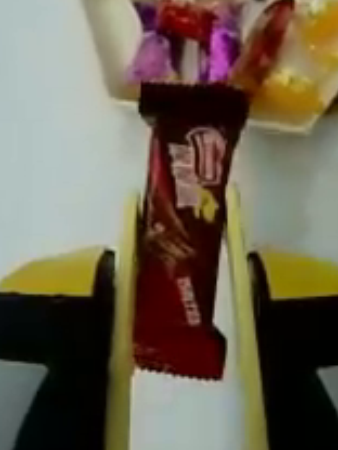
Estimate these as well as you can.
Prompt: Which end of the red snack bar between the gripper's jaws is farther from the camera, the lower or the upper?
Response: upper

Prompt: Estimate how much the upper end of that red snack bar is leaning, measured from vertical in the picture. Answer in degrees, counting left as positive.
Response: -5

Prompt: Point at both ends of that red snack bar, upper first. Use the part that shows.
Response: (x=192, y=82) and (x=168, y=375)

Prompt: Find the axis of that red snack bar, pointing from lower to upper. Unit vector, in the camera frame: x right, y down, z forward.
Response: (0.09, -0.98, 0.18)

